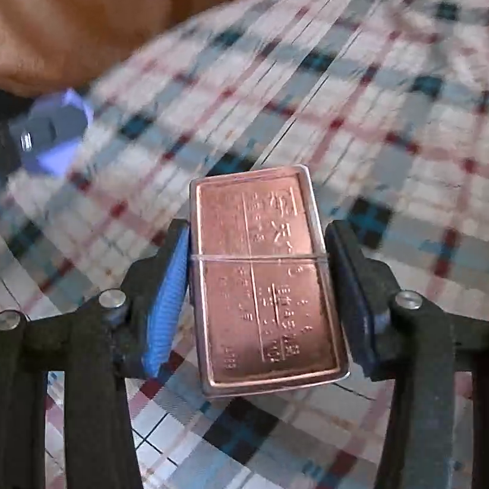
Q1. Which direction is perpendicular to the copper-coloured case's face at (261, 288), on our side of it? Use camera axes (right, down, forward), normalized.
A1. [-0.14, -0.39, -0.91]

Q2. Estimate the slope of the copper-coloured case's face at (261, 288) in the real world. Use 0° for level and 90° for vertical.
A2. 6°

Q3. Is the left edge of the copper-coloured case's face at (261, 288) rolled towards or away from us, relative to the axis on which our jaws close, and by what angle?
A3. 6° away from us

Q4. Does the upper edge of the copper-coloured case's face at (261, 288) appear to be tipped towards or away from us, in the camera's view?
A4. away from us

